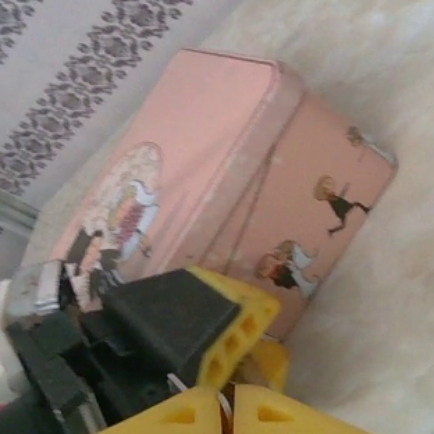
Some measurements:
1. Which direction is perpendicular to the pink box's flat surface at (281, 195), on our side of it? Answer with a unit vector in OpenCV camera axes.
x=0.42, y=0.29, z=-0.86
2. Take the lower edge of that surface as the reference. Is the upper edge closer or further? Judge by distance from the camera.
Closer.
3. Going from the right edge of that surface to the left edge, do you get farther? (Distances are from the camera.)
Nope.
